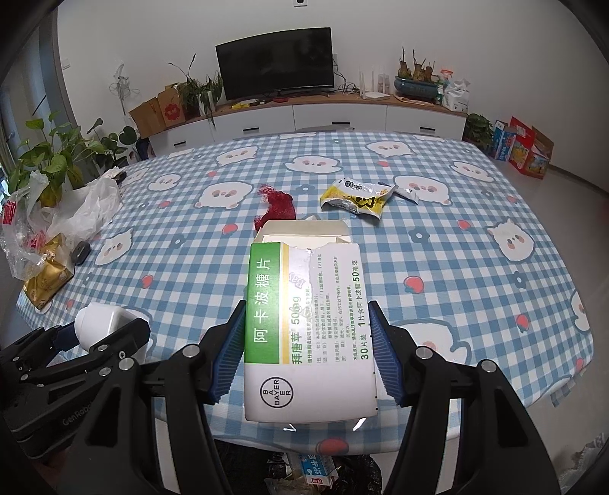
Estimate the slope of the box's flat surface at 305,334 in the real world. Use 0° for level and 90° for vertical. 13 degrees
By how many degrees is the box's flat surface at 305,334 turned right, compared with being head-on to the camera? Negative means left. 1
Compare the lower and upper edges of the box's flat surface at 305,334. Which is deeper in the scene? Upper
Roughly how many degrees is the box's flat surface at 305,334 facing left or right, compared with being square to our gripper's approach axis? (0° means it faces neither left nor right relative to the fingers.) Right by 3 degrees
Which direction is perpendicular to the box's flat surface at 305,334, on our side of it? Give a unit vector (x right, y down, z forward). [0.02, -0.50, -0.87]
